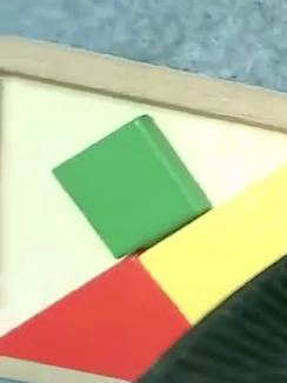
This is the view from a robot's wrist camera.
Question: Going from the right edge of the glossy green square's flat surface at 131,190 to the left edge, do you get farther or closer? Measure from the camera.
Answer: Farther.

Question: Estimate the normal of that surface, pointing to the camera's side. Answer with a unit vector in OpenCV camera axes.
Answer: [-0.44, 0.26, -0.86]

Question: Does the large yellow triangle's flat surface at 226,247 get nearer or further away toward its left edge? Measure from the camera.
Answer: Further away.

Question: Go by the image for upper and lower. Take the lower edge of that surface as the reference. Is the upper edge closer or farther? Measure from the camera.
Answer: Closer.

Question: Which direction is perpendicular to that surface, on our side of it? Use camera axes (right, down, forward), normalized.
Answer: [-0.42, 0.30, -0.86]

